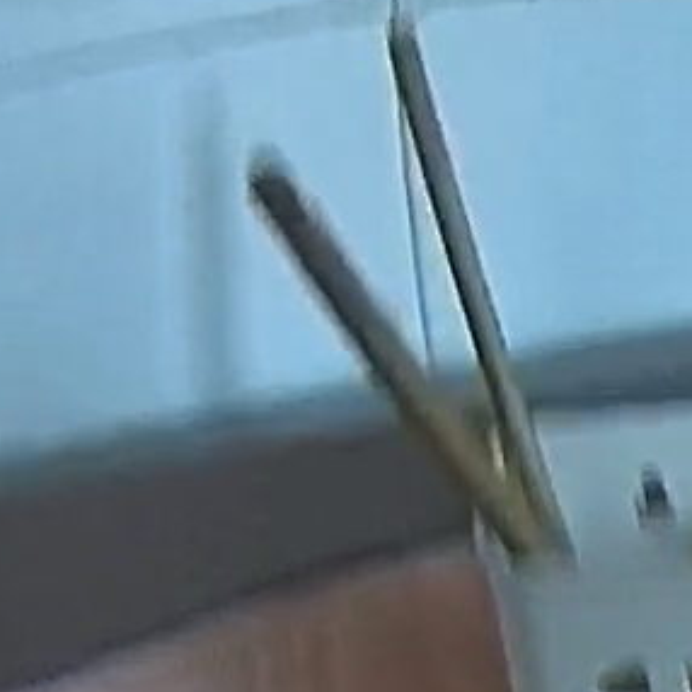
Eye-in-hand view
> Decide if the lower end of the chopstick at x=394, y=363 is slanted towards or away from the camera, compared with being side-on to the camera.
Away from the camera
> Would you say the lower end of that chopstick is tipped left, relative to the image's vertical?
Nope
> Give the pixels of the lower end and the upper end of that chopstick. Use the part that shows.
x=546, y=563 and x=250, y=159
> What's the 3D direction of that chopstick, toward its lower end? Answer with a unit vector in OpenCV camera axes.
[0.54, 0.68, 0.50]
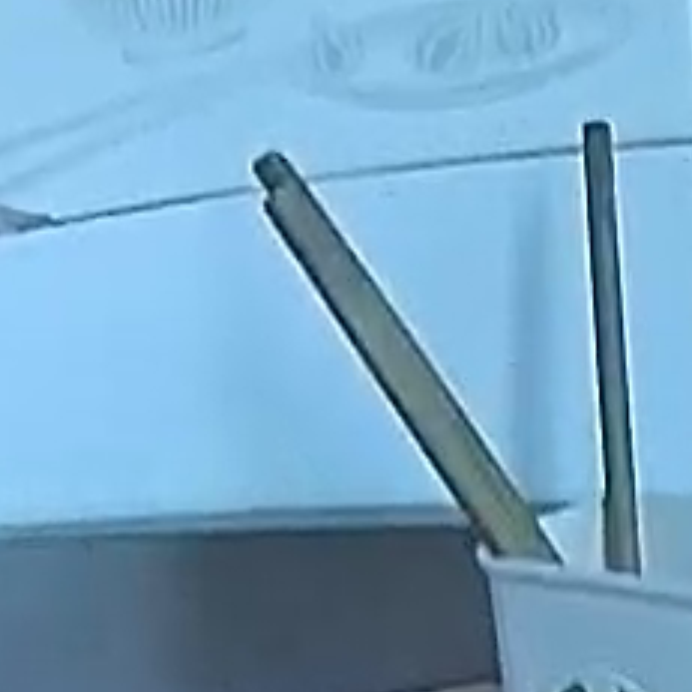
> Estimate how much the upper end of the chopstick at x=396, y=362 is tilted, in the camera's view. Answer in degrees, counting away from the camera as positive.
-4
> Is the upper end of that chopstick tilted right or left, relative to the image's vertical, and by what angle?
Left by 34°
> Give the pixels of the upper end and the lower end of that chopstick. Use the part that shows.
x=258, y=156 and x=535, y=569
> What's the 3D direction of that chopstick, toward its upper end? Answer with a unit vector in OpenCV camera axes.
[-0.56, -0.83, -0.05]
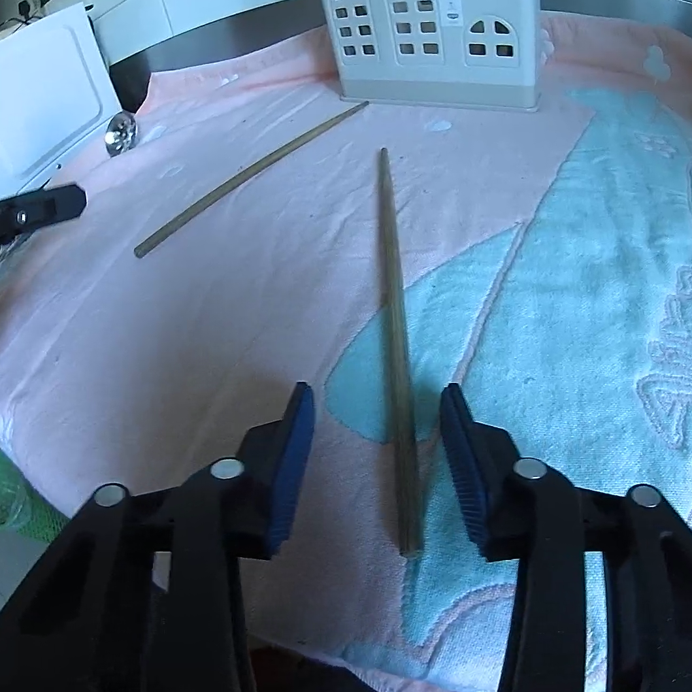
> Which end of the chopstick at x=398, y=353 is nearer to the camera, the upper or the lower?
The lower end
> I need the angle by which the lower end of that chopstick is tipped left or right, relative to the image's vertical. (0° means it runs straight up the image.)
Right by 4°
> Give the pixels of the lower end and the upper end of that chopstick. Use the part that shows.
x=410, y=557 and x=382, y=148
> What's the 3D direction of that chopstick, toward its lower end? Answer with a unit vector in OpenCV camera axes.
[-0.03, 0.79, -0.61]
